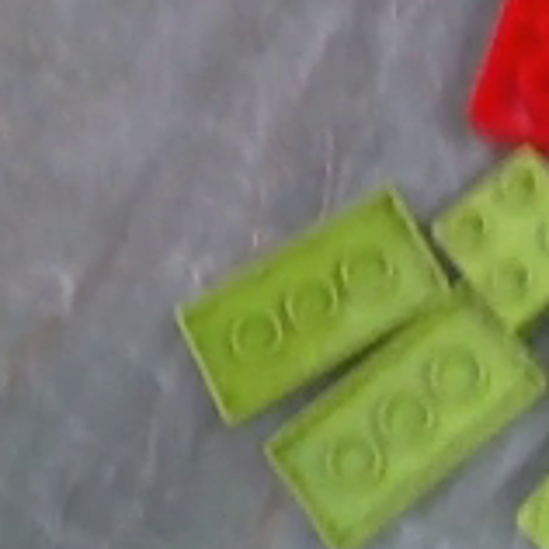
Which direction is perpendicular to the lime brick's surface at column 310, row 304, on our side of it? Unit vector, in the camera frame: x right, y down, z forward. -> x=-0.26, y=-0.22, z=-0.94
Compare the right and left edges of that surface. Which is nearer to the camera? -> The right edge
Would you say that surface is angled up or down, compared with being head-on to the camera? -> Up
